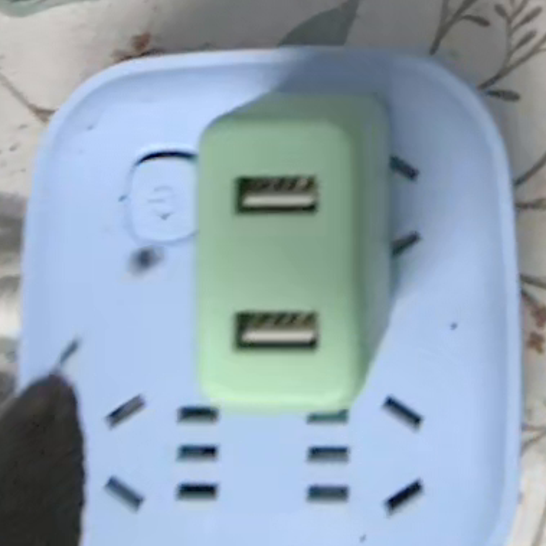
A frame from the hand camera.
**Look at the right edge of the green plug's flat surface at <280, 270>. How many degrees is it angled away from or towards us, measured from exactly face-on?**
11° towards us

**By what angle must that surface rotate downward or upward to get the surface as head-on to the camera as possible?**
turn it 12° upward

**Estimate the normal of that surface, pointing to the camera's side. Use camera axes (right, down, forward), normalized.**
(-0.19, 0.21, -0.96)

